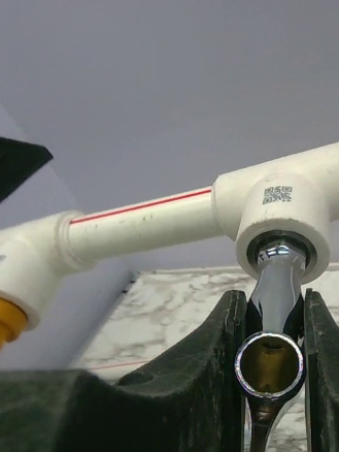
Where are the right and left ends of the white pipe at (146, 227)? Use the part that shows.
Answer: (216, 211) and (69, 244)
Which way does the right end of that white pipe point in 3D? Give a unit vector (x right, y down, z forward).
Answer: x=0.87, y=-0.21, z=-0.45
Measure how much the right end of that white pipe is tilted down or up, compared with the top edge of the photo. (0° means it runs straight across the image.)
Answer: up by 13°
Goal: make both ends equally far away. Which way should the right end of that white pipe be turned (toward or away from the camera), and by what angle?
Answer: turn it away from the camera by 31°
